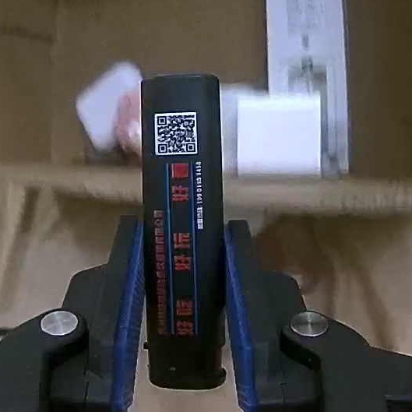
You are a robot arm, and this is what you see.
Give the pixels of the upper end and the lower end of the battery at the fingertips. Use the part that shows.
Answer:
(176,74) and (190,389)
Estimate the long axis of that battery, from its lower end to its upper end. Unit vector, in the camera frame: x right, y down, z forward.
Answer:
x=-0.04, y=-0.99, z=-0.09
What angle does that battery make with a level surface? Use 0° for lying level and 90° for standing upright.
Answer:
21°
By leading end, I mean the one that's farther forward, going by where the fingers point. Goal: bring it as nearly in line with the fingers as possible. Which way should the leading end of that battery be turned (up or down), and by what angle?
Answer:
Turn it 69° down
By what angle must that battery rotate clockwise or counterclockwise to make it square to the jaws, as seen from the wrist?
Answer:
Turn it 3° clockwise
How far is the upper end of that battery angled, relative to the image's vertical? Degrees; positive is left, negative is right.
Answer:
3
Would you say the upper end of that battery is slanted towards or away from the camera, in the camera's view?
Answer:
Towards the camera
